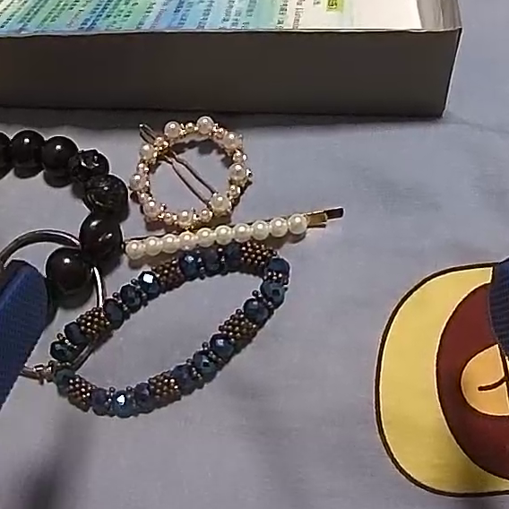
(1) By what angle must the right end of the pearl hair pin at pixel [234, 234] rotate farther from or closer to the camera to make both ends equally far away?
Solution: turn it farther from the camera by 4°
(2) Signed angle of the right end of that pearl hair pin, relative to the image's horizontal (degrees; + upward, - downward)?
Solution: 9
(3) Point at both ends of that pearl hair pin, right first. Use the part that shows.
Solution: [344, 216] and [124, 249]
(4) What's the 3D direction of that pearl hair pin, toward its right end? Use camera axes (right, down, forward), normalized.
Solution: (0.99, -0.16, -0.04)
